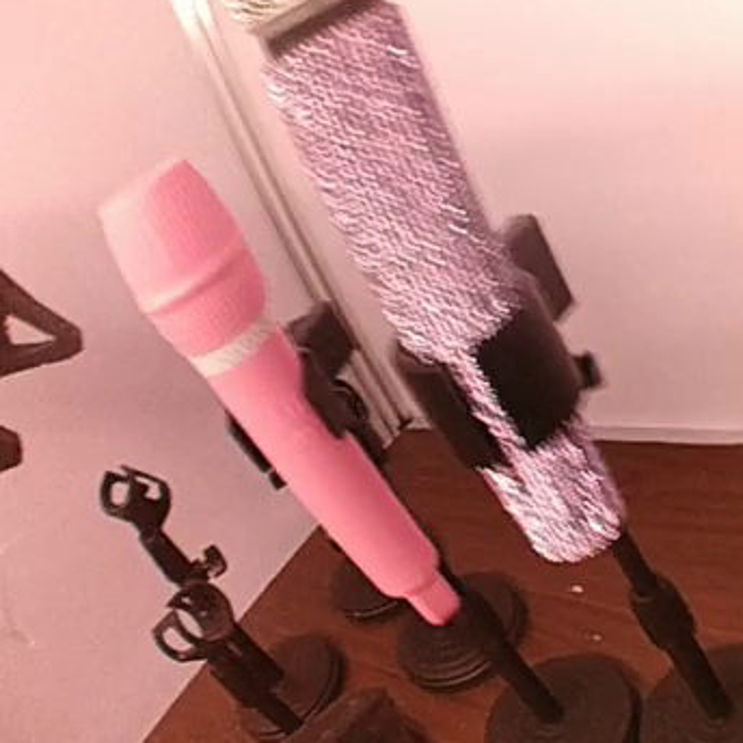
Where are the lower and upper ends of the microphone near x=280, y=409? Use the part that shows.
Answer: x=451, y=618 and x=135, y=179
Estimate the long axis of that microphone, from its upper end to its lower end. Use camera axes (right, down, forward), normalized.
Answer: x=0.48, y=0.75, z=0.46
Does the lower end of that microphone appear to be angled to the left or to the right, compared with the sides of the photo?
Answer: Right.
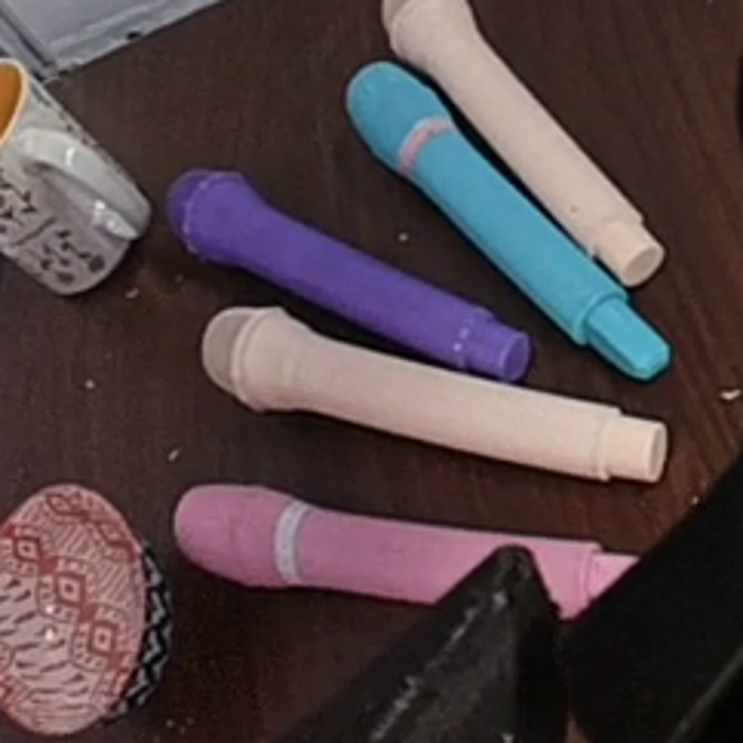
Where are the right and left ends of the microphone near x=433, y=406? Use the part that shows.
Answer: x=666, y=456 and x=202, y=342
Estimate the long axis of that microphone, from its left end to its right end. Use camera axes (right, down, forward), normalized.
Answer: x=0.83, y=0.19, z=-0.52
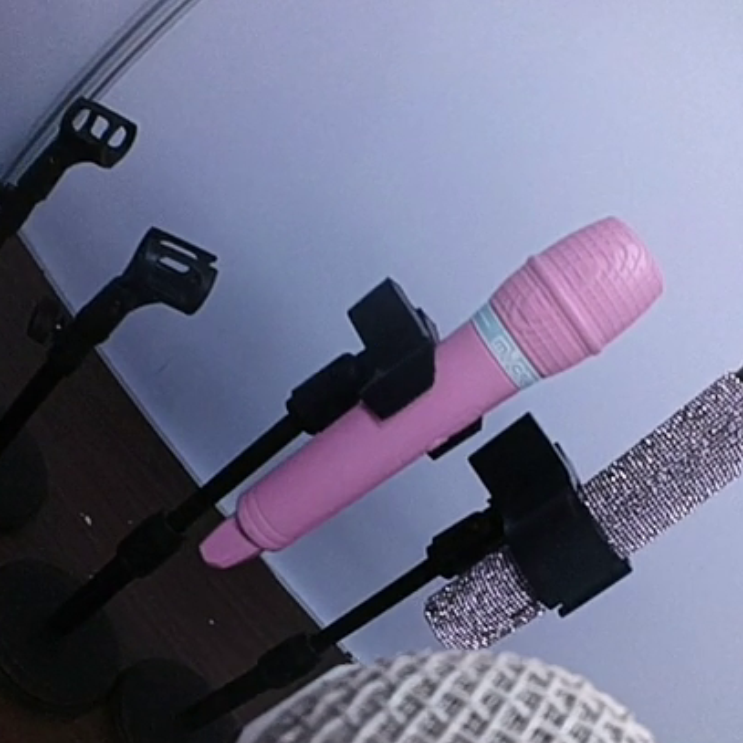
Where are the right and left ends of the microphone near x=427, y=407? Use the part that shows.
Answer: x=646, y=248 and x=209, y=565
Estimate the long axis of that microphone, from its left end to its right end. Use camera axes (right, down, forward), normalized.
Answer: x=0.75, y=-0.58, z=-0.31
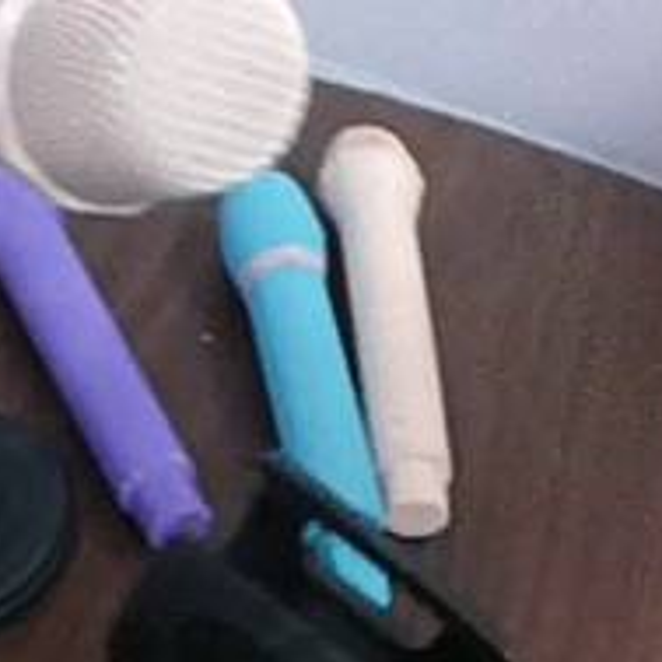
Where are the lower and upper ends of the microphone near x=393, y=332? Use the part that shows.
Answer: x=423, y=537 and x=358, y=126
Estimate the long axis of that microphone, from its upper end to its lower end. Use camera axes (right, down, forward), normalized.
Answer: x=0.08, y=0.71, z=-0.70
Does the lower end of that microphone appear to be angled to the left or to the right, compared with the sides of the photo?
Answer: Right.
